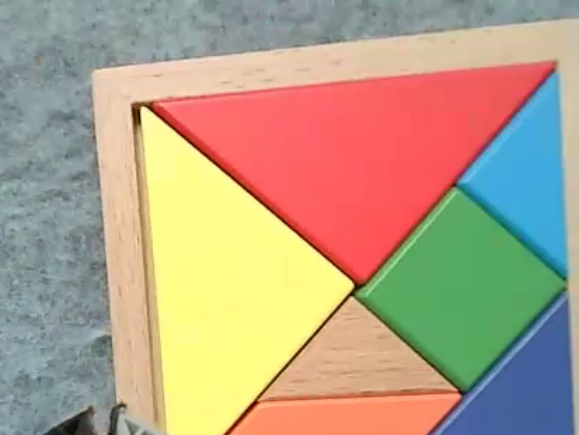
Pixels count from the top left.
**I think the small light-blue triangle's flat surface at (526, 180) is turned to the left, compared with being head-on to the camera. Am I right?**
no

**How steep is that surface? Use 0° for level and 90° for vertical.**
3°

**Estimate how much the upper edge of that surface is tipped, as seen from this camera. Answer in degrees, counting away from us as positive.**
12

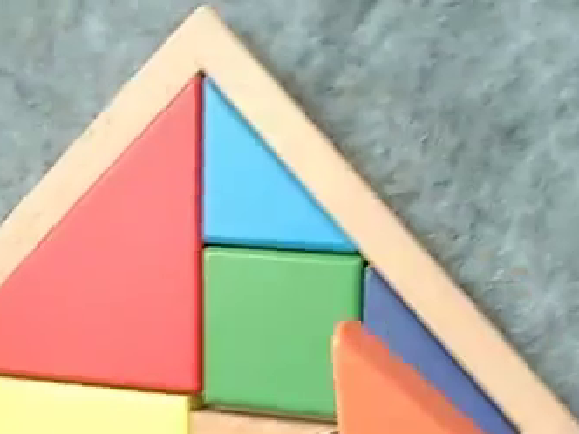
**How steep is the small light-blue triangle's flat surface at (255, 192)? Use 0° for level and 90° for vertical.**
1°

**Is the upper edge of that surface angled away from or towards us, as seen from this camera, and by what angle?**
7° away from us

